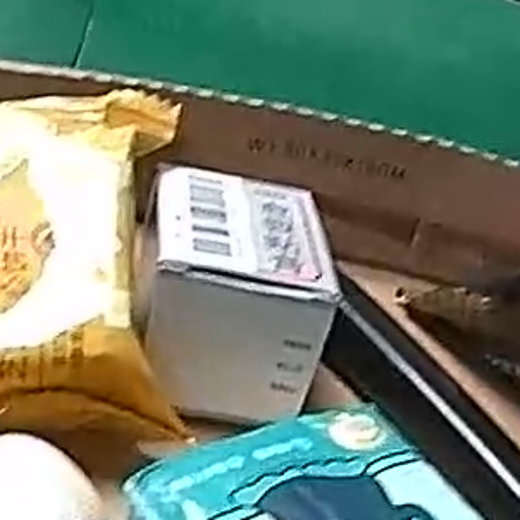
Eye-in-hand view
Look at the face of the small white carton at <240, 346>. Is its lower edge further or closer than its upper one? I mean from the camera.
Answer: further
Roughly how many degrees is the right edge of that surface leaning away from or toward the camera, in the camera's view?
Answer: away by 7 deg
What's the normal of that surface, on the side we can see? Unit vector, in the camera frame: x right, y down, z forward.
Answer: (0.13, 0.42, -0.90)
